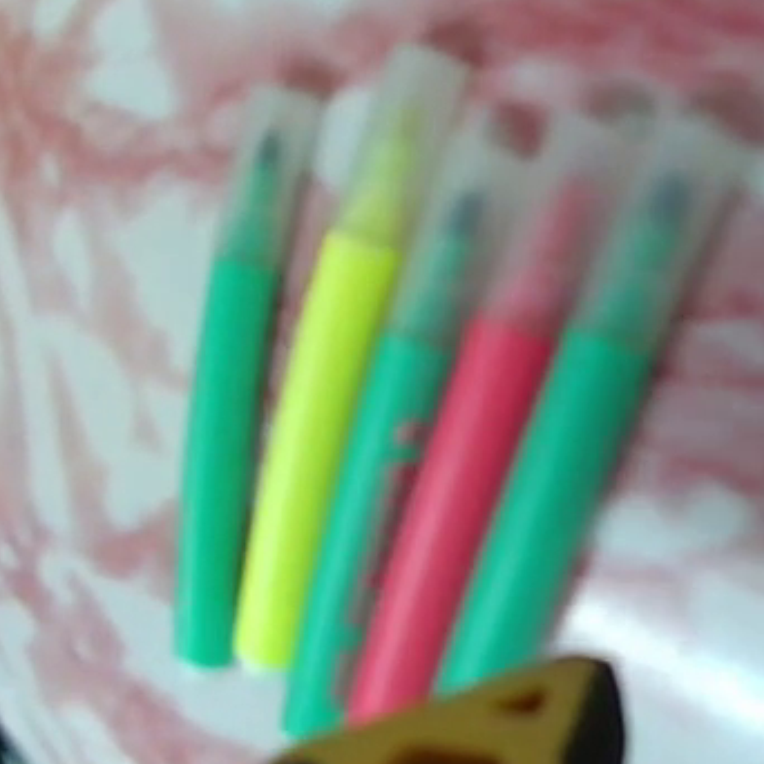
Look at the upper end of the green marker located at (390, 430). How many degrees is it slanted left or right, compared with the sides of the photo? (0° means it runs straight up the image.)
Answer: 18° right
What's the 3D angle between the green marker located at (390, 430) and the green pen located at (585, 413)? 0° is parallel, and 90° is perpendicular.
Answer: 2°
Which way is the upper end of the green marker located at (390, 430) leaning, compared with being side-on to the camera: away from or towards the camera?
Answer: Towards
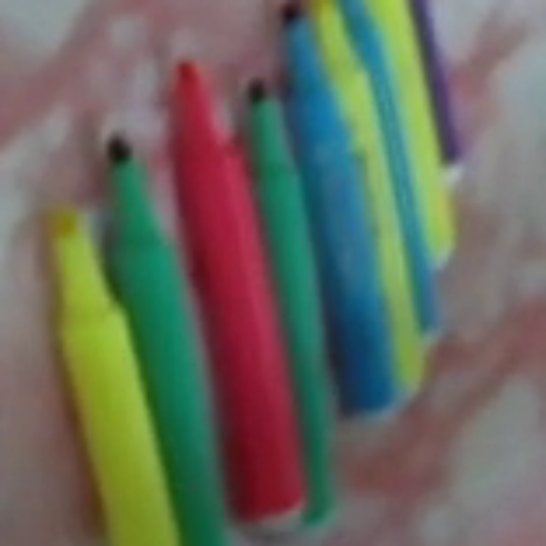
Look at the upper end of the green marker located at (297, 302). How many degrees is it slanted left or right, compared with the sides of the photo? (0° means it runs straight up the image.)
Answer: 9° left
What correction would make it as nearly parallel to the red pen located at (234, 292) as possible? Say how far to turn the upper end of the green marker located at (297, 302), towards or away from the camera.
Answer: Turn it 5° towards the camera
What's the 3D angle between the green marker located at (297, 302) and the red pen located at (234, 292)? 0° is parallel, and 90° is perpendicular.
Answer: 5°
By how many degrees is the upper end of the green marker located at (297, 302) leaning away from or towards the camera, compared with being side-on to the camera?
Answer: 7° towards
